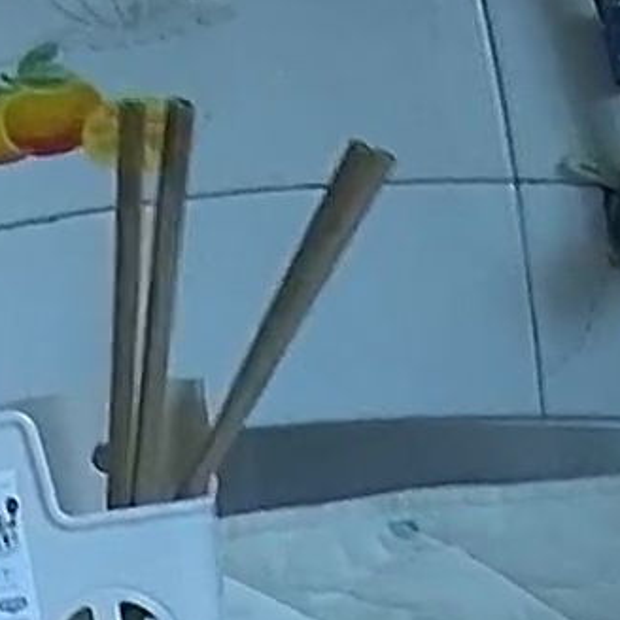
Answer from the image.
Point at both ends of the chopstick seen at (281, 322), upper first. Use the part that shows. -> (375, 147) and (187, 502)
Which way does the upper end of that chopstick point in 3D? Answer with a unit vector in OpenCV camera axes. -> [0.44, -0.83, -0.33]
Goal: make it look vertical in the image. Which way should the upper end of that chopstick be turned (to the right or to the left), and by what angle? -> Turn it 28 degrees left
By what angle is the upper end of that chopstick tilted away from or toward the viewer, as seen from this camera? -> 21 degrees toward
